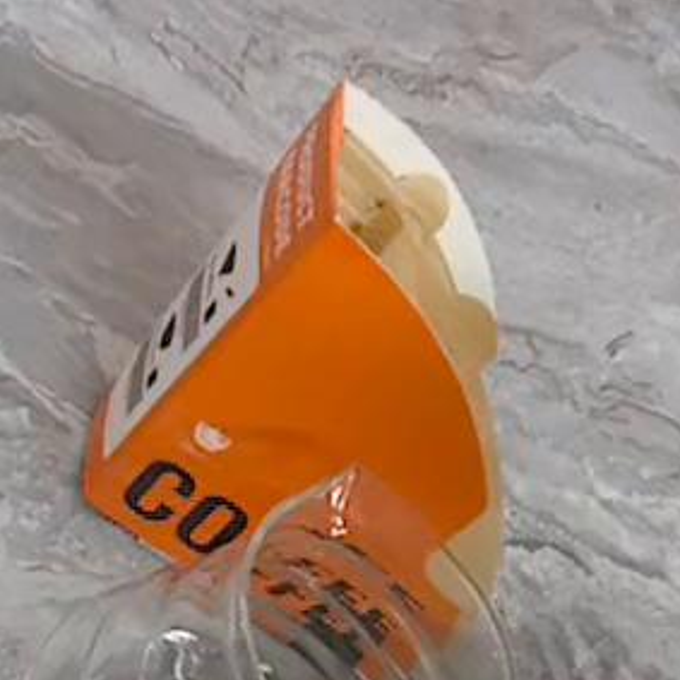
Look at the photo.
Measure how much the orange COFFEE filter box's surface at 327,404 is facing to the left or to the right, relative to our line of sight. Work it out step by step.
Normal (right, down, forward): x=-0.15, y=0.61, z=-0.78
Result: left by 11 deg
